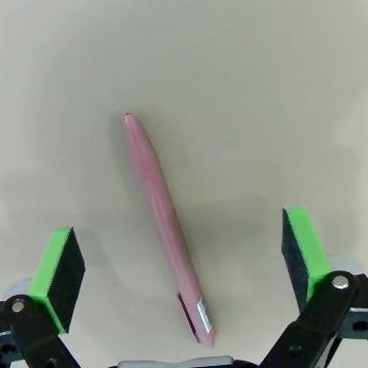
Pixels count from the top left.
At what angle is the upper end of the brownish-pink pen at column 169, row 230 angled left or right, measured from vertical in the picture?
19° left.
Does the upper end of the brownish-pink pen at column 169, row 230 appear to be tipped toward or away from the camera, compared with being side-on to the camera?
Toward the camera.
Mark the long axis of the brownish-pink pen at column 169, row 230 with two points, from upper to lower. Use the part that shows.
column 130, row 112 and column 210, row 346
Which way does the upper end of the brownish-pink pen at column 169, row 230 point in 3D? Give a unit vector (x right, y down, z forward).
[-0.24, -0.83, -0.51]
